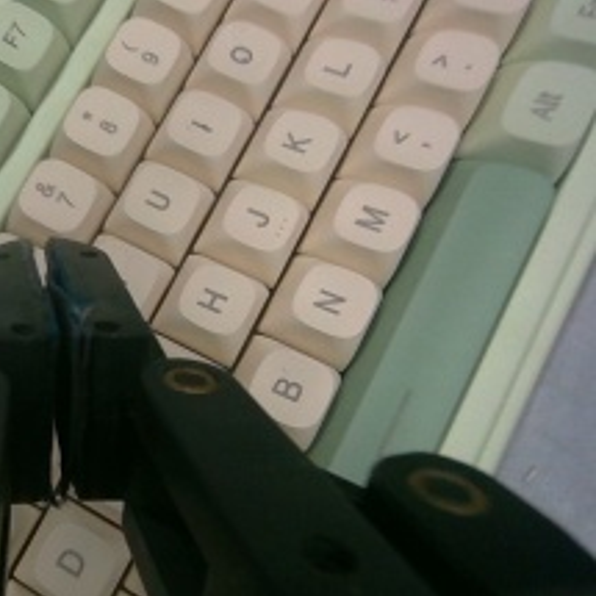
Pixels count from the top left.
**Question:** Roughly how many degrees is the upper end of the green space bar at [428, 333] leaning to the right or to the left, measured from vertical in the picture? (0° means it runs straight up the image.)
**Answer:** 29° right.

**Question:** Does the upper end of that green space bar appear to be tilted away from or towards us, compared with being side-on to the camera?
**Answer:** Away.

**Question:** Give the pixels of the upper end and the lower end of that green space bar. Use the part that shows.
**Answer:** [520, 167] and [348, 479]

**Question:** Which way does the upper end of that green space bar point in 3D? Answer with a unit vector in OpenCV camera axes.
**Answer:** x=0.43, y=-0.82, z=0.38

